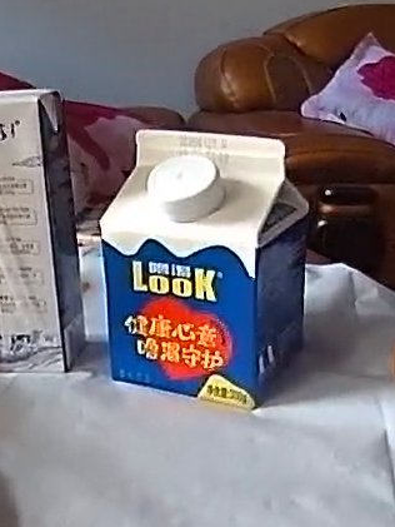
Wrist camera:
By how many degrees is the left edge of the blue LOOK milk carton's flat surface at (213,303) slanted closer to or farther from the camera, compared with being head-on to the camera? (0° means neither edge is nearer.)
Farther by 25°.
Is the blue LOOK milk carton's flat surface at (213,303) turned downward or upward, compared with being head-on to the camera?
Down.
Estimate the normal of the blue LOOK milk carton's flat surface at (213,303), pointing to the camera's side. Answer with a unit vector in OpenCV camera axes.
(-0.42, 0.26, -0.87)
